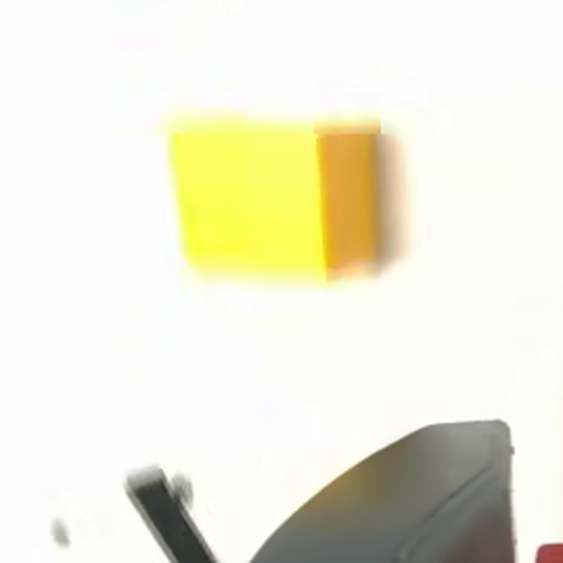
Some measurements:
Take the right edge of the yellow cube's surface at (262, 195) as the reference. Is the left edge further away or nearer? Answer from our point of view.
Further away

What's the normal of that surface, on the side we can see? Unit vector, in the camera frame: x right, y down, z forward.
x=-0.43, y=0.17, z=-0.88

